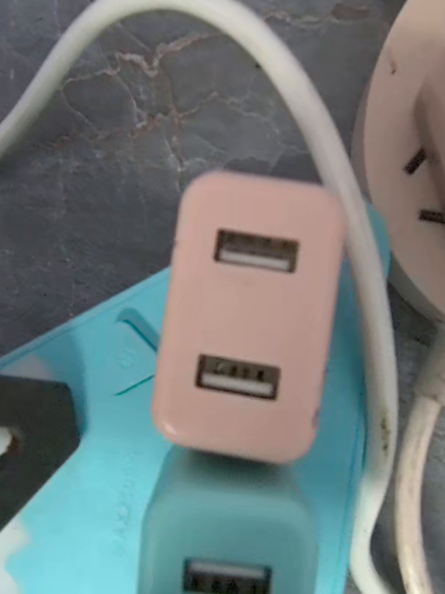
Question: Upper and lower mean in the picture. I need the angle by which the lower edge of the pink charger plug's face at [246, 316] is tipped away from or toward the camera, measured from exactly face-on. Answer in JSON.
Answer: {"direction": "away", "degrees": 2}

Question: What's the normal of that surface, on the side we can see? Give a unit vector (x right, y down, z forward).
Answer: [-0.01, 0.00, -1.00]

